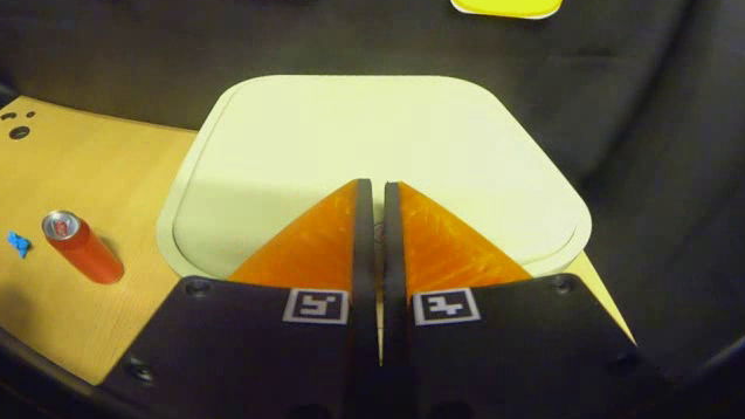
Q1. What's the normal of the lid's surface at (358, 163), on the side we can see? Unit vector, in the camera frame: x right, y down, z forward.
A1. x=0.03, y=-0.65, z=-0.76

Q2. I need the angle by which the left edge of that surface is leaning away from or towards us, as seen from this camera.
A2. Towards us by 1 deg

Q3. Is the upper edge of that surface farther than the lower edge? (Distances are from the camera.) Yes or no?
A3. Yes

